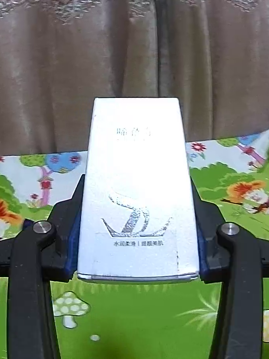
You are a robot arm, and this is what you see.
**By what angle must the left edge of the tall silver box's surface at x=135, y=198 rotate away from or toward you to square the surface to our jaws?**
Turn it 1° toward me

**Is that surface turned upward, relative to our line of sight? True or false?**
True

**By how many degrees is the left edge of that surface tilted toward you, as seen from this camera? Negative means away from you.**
-1

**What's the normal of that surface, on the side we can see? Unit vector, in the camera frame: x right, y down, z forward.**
x=-0.01, y=-0.43, z=-0.90

